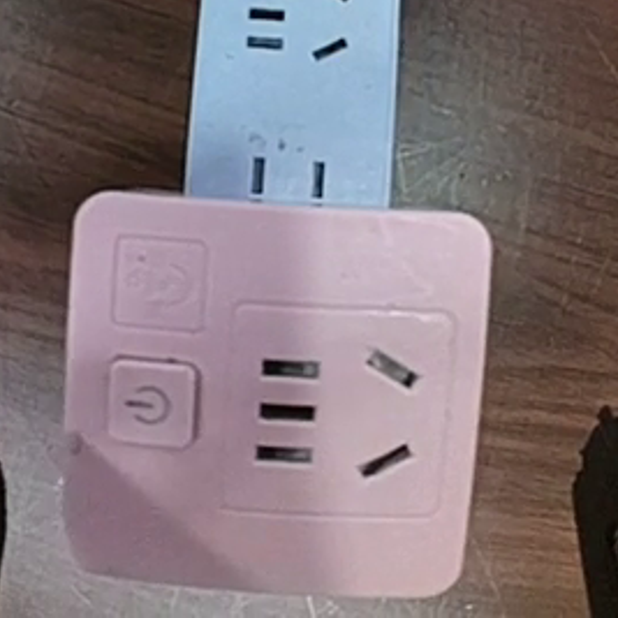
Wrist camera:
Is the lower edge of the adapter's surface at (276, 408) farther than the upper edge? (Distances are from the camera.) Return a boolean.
true
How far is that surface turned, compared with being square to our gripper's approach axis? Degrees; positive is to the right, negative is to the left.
-2
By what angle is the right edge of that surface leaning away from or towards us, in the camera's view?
towards by 2 degrees
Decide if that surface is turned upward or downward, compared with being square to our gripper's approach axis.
up
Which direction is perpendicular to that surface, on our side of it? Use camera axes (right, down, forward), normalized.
[0.00, 0.15, -0.99]
